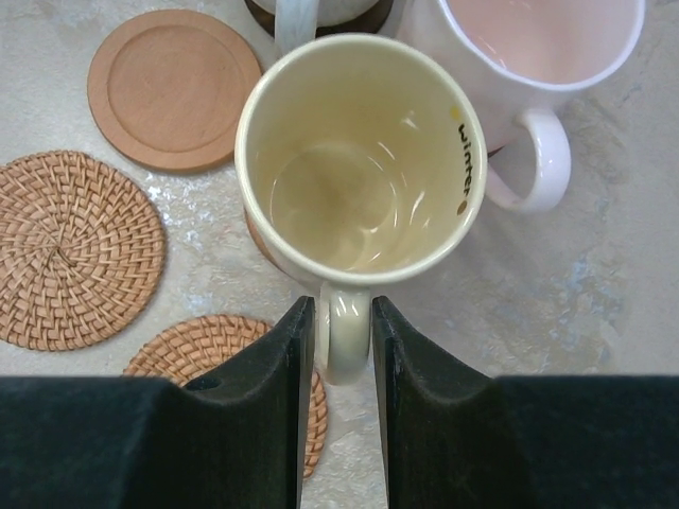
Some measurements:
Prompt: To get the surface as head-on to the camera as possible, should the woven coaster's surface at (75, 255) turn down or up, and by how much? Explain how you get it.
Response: Normal (right, down, forward): [0.14, -0.11, -0.98]
Result: Turn it 7° down.

